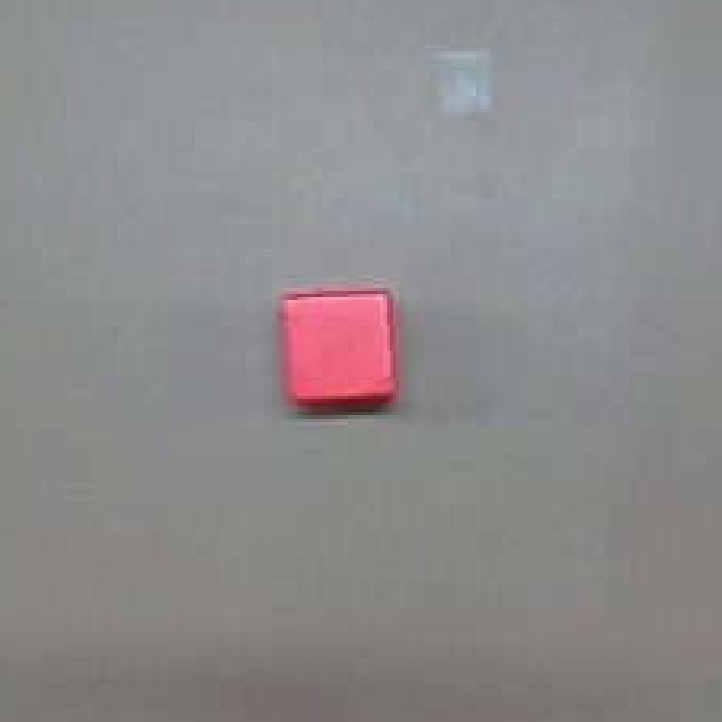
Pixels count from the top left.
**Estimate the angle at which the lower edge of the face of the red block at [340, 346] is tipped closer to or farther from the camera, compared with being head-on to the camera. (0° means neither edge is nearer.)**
1° closer

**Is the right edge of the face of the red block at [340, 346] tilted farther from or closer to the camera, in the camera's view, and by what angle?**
2° closer

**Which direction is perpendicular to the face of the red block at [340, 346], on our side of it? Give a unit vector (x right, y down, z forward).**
x=-0.02, y=-0.01, z=-1.00

